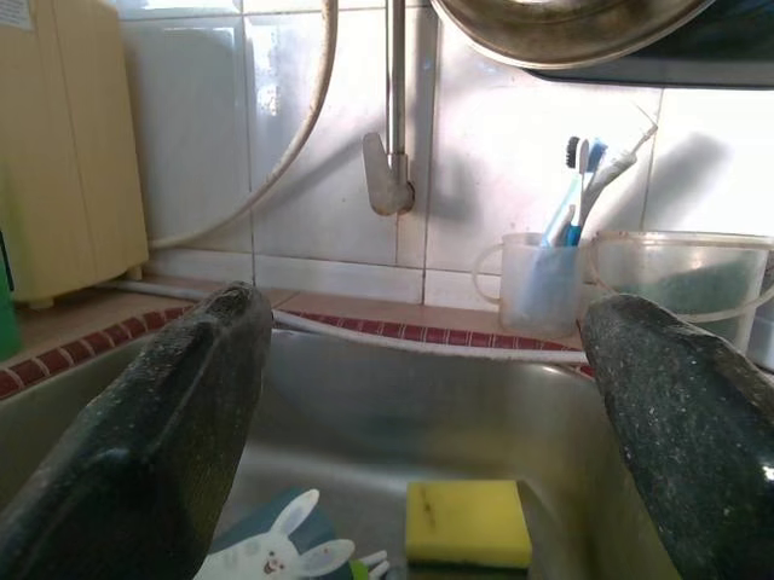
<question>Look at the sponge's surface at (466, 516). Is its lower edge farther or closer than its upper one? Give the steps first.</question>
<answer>Normal (right, down, forward): (-0.09, -0.87, -0.48)
Result: Closer.</answer>
